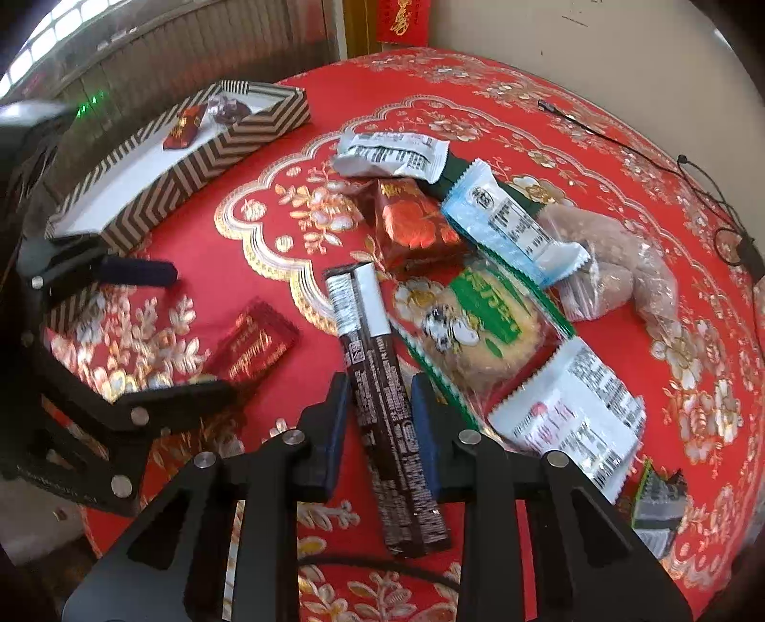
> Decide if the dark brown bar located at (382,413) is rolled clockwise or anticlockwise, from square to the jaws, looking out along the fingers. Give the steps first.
Ends: upper (344,266); lower (423,555)
Axis, lower to upper (right, down, forward): [-0.26, -0.86, 0.45]
Fingers: [-0.01, -0.25, 0.97]
Result: anticlockwise
